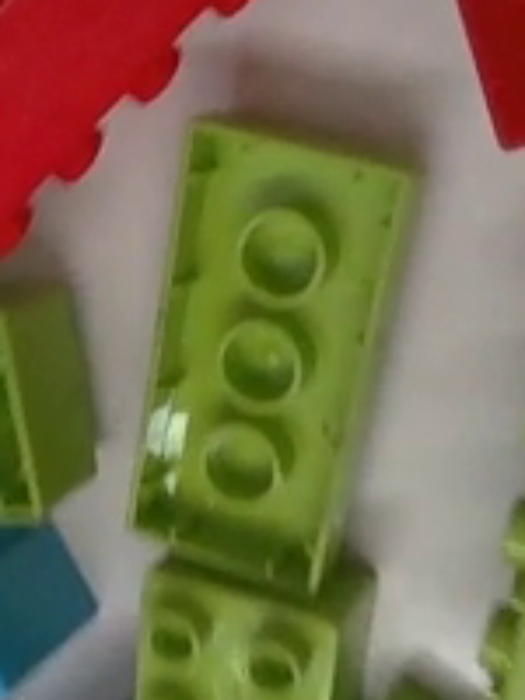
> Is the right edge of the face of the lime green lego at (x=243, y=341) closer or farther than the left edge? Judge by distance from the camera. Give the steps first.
Normal (right, down, forward): [-0.33, 0.27, -0.90]
Result: Closer.
